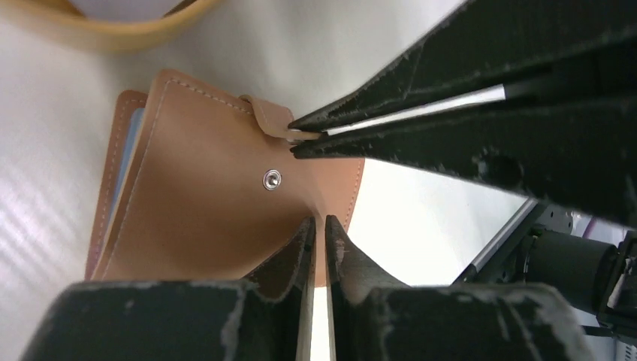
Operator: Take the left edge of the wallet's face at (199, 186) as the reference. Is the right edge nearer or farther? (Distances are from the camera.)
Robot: Farther
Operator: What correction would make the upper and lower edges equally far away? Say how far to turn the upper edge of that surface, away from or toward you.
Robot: Turn it away from me by 13°
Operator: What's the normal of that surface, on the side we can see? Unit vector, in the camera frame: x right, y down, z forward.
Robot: x=0.53, y=0.21, z=-0.82
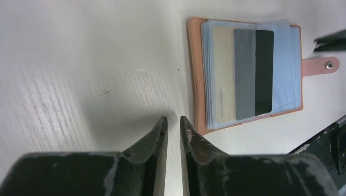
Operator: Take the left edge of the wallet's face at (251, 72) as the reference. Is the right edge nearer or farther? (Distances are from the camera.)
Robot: Farther
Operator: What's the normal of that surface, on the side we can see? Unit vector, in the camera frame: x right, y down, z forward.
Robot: x=0.40, y=0.10, z=-0.91
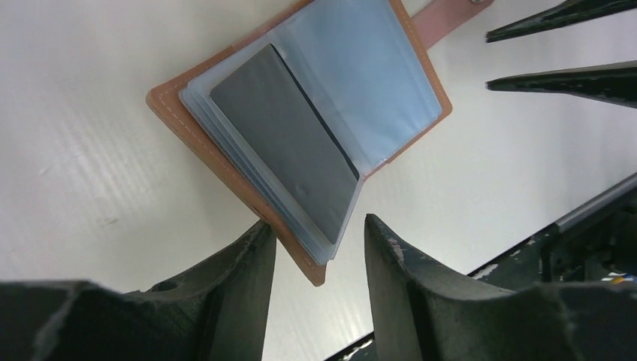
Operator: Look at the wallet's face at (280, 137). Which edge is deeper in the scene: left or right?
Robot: Right
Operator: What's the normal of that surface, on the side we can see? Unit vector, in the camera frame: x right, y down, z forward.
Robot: x=0.59, y=-0.09, z=-0.80
